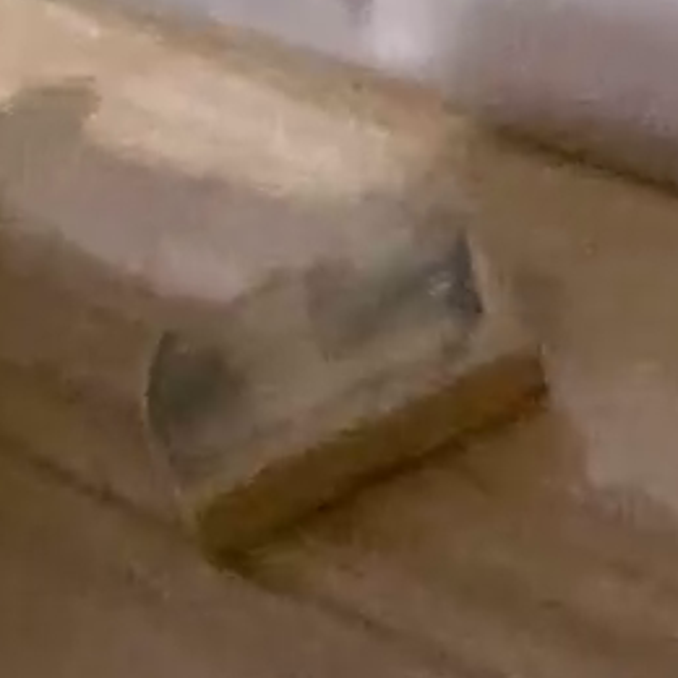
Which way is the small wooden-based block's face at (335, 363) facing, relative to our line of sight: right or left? left
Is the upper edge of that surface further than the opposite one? yep
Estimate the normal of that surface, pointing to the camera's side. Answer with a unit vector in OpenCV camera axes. x=-0.27, y=-0.61, z=-0.74
